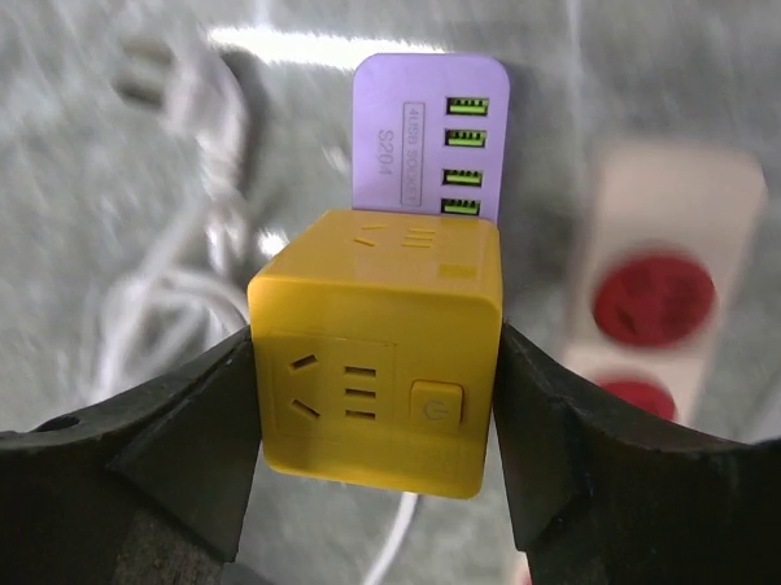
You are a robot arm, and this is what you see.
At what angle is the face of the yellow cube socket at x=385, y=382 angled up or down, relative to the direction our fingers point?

Up by 29°.

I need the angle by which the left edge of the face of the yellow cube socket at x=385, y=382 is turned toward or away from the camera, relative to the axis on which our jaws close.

Away by 9°.

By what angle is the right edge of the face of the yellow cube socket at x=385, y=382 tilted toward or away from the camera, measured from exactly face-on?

Toward by 13°.

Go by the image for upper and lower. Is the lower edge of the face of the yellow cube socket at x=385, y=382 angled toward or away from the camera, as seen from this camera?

Away.

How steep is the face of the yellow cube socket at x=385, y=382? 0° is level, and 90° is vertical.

2°.

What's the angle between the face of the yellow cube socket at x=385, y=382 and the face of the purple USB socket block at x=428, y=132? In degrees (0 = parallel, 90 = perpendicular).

4°.

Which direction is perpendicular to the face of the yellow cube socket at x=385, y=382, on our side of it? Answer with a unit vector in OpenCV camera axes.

(-0.18, 0.39, -0.90)

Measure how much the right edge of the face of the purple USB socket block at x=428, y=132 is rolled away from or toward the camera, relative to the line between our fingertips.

Toward by 12°.

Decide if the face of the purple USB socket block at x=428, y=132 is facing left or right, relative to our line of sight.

Left.

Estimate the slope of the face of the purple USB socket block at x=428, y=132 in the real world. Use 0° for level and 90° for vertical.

1°.

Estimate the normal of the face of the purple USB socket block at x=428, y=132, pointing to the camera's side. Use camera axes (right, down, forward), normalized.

(-0.23, 0.36, -0.90)

